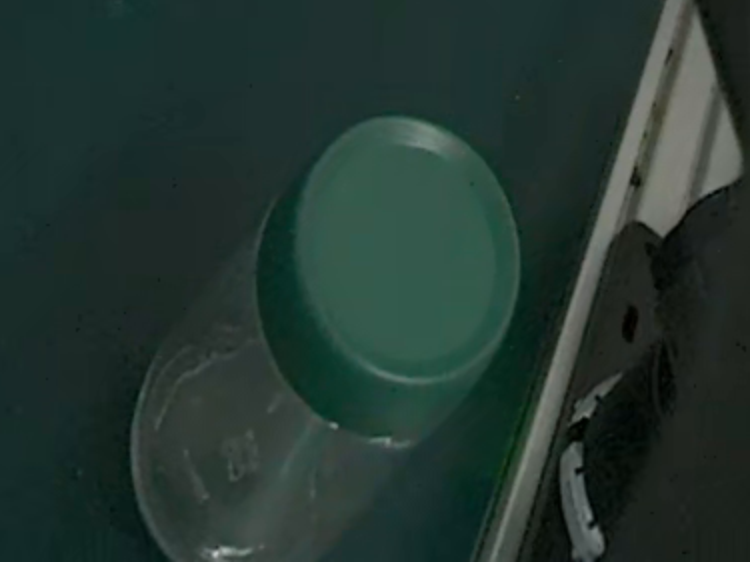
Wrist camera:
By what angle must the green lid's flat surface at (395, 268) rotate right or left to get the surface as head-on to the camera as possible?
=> turn it left by 31 deg
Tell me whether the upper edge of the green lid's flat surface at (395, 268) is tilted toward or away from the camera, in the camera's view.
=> away from the camera
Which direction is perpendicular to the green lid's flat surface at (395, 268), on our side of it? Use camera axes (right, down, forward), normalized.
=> [0.45, -0.43, -0.78]
